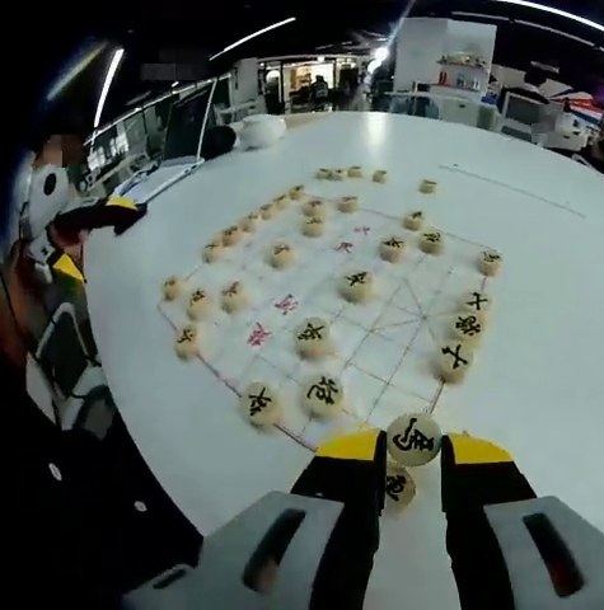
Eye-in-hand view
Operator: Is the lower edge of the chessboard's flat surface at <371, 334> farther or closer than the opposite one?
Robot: closer
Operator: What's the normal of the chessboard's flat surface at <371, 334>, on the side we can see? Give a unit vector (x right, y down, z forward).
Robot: x=-0.22, y=-0.66, z=-0.72
